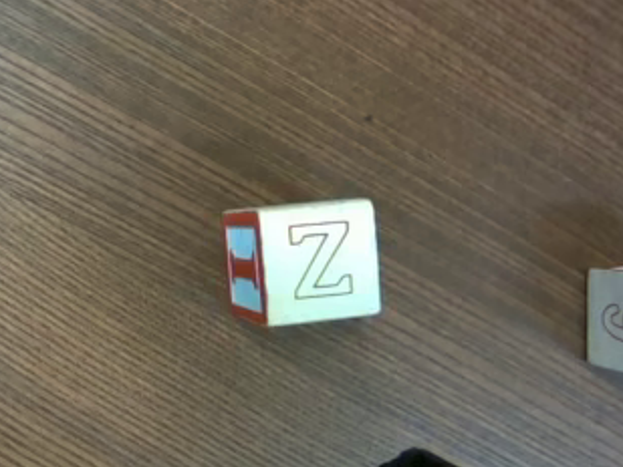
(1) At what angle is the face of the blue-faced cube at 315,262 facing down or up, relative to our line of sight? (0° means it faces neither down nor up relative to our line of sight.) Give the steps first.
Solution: Normal (right, down, forward): (0.41, 0.03, -0.91)
Result: Down by 4 degrees
